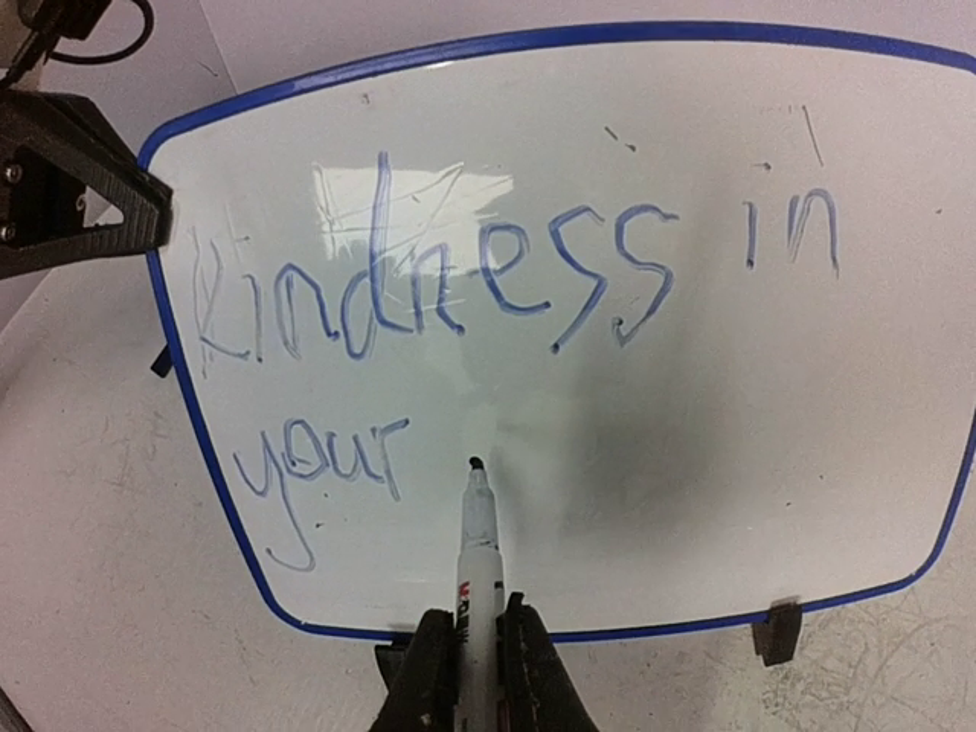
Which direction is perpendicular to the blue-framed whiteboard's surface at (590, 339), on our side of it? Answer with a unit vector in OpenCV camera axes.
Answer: (-0.09, 0.35, -0.93)
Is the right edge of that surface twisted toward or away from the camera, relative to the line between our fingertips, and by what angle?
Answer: 7 degrees toward.
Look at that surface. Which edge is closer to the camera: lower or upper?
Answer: Upper.
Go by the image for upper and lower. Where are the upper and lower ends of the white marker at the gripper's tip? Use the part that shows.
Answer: (480, 458) and (478, 731)
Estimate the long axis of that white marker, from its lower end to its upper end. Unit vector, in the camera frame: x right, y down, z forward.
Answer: (-0.01, -0.33, 0.94)
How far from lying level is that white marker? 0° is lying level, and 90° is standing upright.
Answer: 33 degrees.
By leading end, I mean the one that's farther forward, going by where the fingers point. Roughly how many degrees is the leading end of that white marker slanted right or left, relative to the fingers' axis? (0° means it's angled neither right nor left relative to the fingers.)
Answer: 1 degree right.
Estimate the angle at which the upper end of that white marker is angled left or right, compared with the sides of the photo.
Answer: 0 degrees.
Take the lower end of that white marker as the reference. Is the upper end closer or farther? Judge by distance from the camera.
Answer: Farther.
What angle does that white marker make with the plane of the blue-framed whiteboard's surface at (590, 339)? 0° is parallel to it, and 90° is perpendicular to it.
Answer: 84 degrees.
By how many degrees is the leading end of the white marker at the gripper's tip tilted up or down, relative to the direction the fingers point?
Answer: 7 degrees down.
